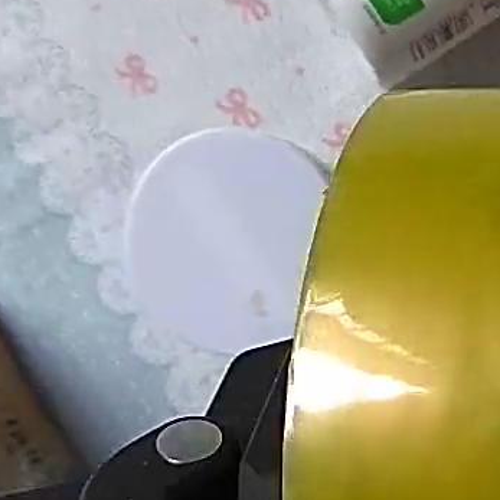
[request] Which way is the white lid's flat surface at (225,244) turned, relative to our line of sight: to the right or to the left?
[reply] left
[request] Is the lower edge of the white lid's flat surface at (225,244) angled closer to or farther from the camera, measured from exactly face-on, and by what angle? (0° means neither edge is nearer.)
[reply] 0 deg
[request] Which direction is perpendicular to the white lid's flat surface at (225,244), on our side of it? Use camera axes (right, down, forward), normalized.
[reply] [-0.20, 0.01, -0.98]
